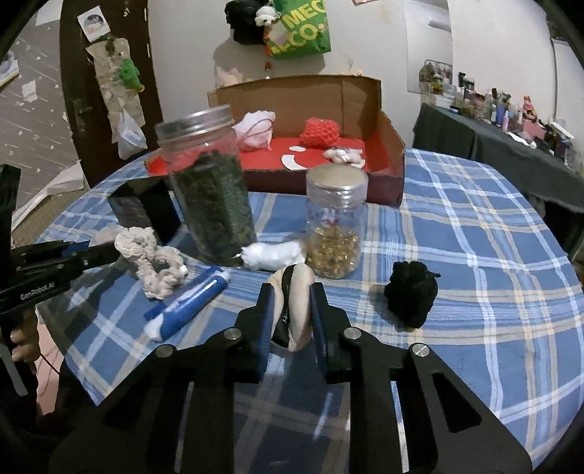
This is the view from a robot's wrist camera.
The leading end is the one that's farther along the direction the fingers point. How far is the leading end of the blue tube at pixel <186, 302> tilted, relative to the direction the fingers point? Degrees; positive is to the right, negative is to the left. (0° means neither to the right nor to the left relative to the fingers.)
41
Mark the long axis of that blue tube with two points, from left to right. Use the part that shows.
<148, 336> and <226, 269>
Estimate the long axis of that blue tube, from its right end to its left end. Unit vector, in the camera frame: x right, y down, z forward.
(-0.61, 0.55, -0.57)
